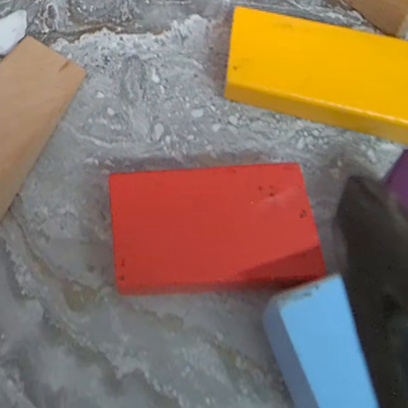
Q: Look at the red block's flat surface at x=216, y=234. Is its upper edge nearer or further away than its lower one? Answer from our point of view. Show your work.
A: Normal (right, down, forward): x=0.07, y=-0.24, z=-0.97
Result: Further away
